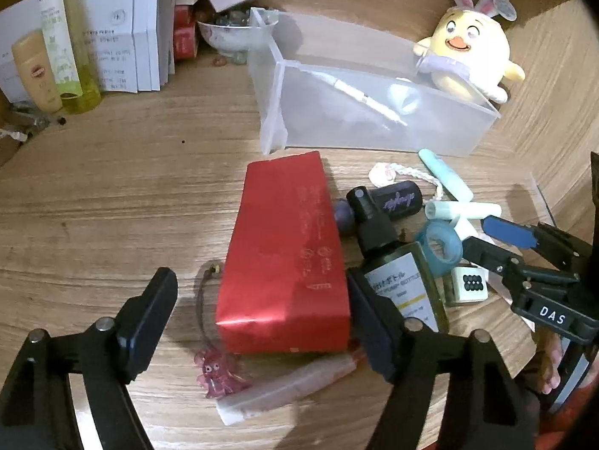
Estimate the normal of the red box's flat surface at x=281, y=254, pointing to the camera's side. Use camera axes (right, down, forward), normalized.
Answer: (-0.06, -0.74, -0.67)
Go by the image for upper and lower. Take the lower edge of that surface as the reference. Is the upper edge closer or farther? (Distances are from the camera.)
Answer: Farther.
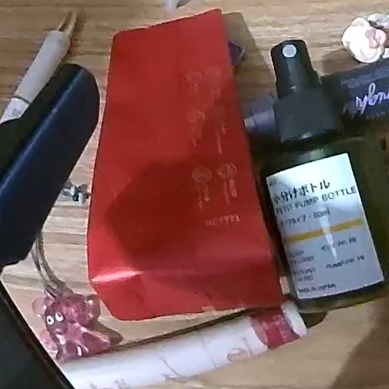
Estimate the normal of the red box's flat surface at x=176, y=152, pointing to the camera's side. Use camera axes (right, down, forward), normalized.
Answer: (-0.26, -0.55, -0.79)
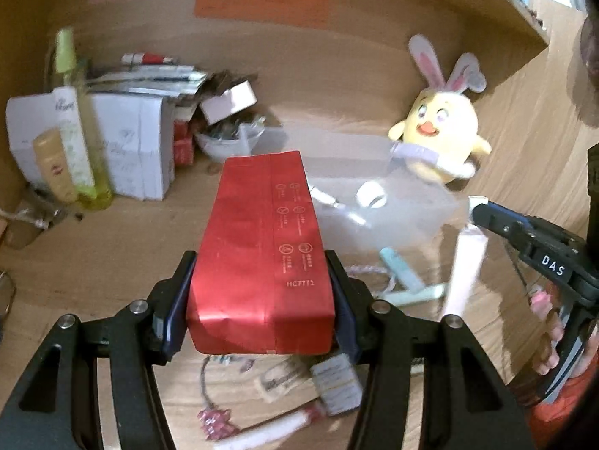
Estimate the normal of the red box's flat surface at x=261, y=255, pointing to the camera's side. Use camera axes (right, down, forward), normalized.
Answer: (0.03, -0.75, -0.66)
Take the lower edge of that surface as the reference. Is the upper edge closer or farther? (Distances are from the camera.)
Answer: Farther.
